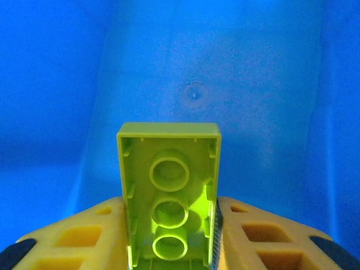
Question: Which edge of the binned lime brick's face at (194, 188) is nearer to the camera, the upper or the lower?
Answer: Upper.

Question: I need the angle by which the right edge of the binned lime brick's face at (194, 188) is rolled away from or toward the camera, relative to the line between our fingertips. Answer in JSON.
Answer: {"direction": "toward", "degrees": 3}

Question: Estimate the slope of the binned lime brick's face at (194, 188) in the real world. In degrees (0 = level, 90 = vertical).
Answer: 27°.

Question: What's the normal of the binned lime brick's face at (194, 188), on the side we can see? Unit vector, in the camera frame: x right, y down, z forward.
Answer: (-0.02, 0.36, -0.93)

